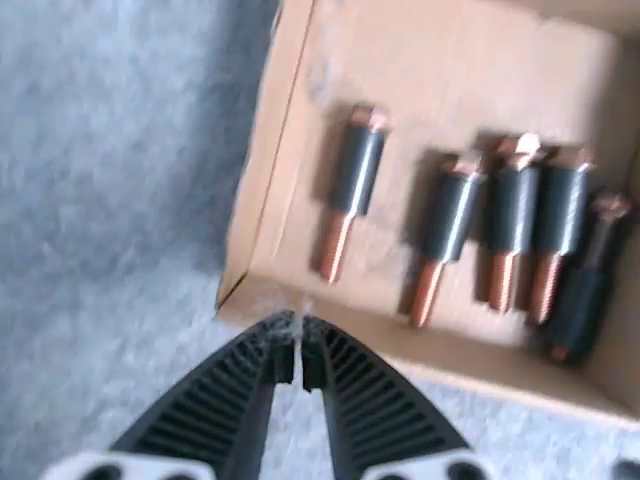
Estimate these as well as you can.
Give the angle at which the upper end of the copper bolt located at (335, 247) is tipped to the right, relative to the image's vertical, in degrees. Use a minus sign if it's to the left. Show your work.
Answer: Ends: upper (343, 212); lower (326, 282)
Result: 13
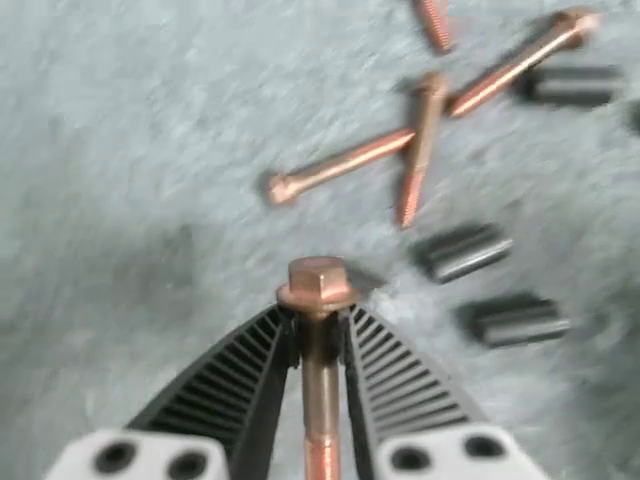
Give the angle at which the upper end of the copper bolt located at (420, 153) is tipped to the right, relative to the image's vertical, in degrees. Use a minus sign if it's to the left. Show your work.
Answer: Ends: upper (440, 73); lower (402, 227)
Result: 14
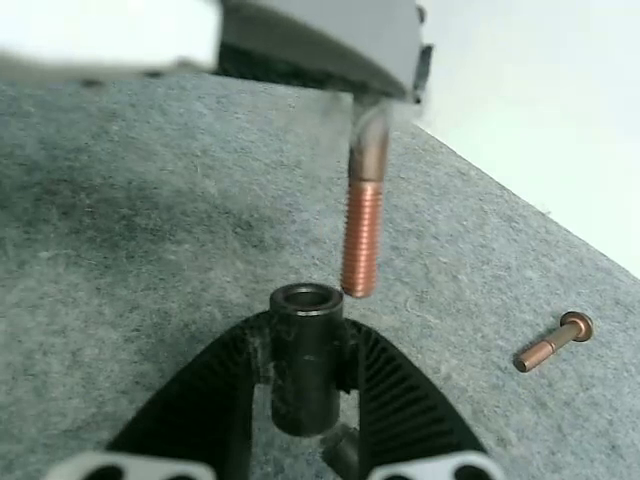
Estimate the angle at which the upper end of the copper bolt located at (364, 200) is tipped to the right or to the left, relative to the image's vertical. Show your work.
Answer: Ends: upper (372, 99); lower (357, 297)
Result: 4° right.
